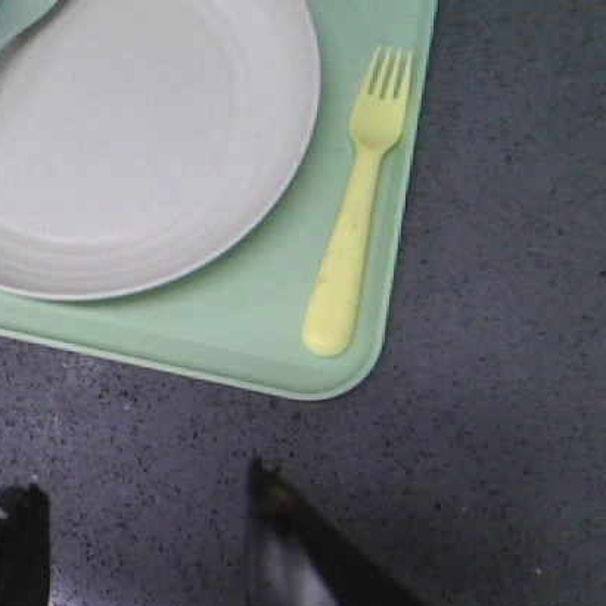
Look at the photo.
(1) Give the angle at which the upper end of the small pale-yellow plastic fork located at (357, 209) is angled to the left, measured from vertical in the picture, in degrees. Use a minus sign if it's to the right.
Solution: -14
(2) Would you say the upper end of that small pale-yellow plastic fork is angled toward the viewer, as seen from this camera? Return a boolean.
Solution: False
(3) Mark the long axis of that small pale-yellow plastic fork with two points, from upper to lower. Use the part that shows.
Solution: (397, 48) and (320, 355)
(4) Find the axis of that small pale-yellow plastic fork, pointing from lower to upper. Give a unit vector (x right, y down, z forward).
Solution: [0.22, -0.92, 0.33]
